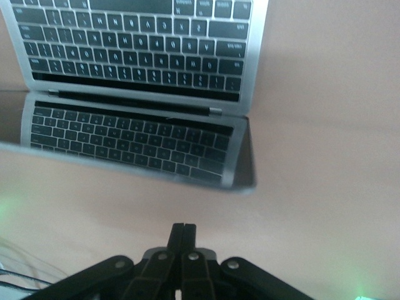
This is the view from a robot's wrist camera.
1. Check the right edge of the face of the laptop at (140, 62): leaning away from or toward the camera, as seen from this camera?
Toward the camera
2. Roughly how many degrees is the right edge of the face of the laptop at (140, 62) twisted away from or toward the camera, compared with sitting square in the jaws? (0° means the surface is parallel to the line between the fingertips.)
Toward the camera by 12°
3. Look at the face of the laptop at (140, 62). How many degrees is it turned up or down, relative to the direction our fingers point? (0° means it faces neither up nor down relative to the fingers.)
Down by 24°
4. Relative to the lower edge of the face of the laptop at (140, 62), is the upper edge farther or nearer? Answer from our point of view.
Nearer
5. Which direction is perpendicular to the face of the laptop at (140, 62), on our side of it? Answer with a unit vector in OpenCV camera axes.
x=-0.21, y=0.50, z=-0.84
